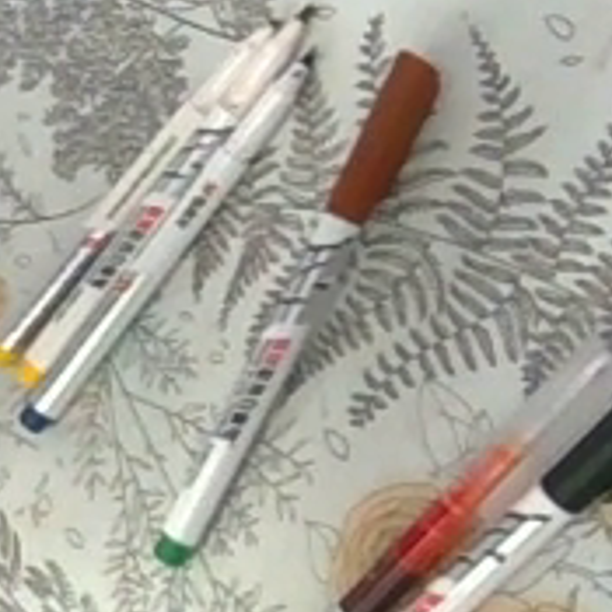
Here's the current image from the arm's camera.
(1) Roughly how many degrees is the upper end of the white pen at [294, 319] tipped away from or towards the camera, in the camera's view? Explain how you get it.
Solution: Ends: upper [426, 59]; lower [170, 565]
Axis, lower to upper (right, down, forward): [0.43, -0.90, -0.11]
Result: 7 degrees towards
